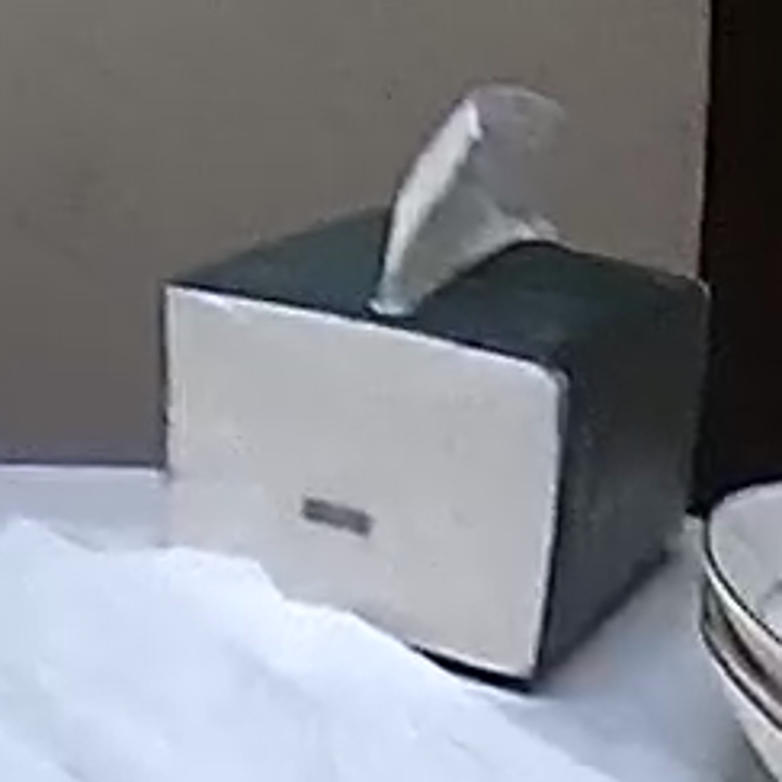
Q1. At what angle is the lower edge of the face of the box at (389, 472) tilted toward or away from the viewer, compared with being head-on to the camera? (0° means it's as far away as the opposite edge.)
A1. 13° away

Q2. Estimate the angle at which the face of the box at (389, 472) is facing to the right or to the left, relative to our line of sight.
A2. 20° left

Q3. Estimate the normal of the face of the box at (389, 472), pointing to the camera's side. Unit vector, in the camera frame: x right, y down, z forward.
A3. x=-0.32, y=0.19, z=-0.93

